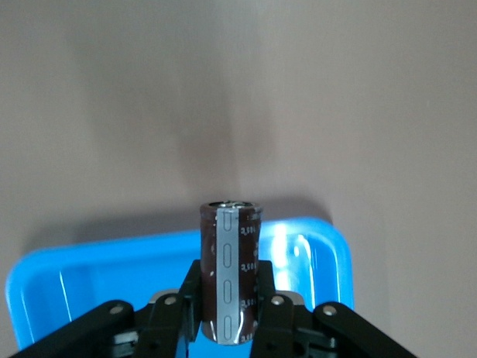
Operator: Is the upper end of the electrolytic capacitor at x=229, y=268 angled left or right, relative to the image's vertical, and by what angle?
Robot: left by 1 degree
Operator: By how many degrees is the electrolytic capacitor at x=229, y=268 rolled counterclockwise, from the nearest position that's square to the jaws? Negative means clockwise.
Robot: 0
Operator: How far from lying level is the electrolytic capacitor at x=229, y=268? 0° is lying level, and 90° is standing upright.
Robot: 6 degrees
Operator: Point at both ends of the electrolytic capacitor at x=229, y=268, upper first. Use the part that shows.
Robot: x=228, y=201 and x=231, y=344
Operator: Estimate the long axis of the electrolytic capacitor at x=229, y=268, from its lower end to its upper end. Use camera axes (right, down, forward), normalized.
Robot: x=-0.02, y=-1.00, z=-0.05
